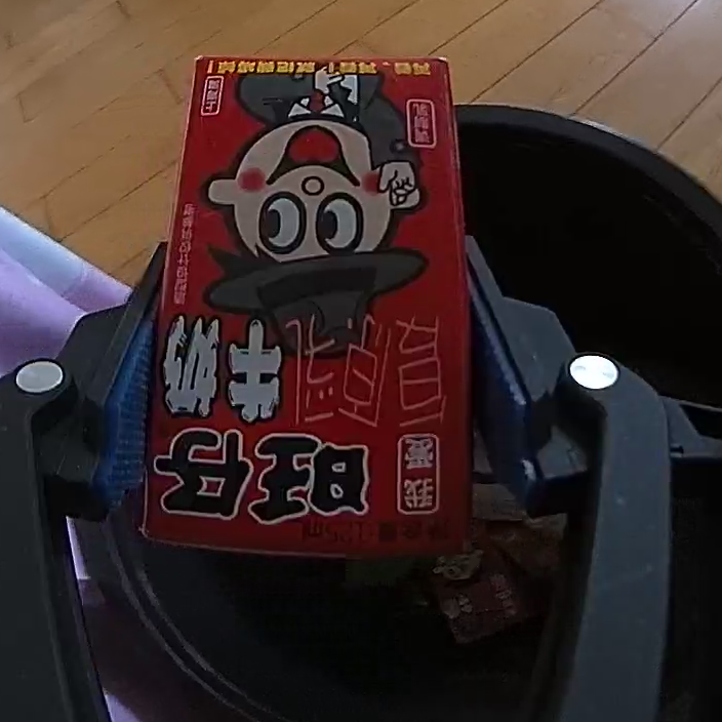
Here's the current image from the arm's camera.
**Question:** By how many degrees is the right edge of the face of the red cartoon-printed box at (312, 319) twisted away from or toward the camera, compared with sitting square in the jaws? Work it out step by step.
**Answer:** Normal (right, down, forward): x=0.01, y=-0.07, z=-1.00
Line between the fingertips: x=1.00, y=-0.01, z=0.08
Result: Toward the camera by 4°

